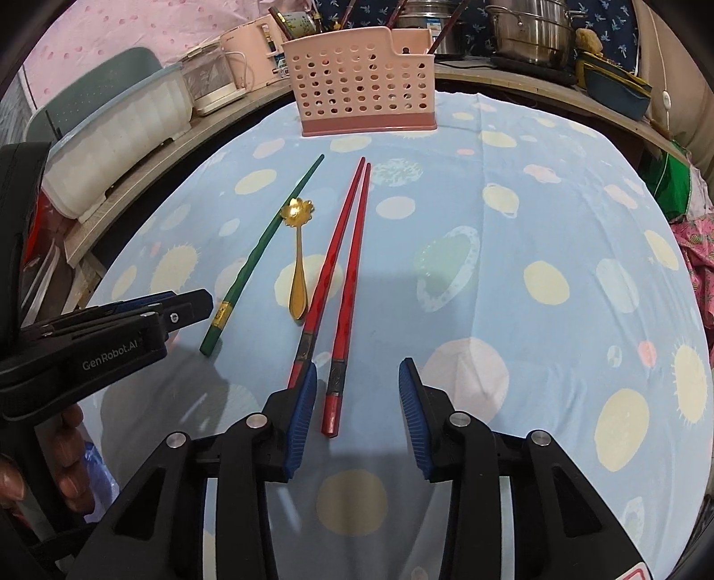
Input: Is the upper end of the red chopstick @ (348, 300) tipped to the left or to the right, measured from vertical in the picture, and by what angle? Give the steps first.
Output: Ends: upper (369, 163); lower (329, 437)
Result: Right by 8 degrees
